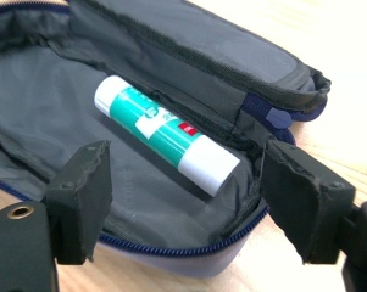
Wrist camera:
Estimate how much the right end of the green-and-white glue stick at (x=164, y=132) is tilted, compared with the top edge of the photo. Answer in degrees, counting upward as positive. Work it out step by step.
Ends: right (x=227, y=178); left (x=99, y=85)
Result: -36
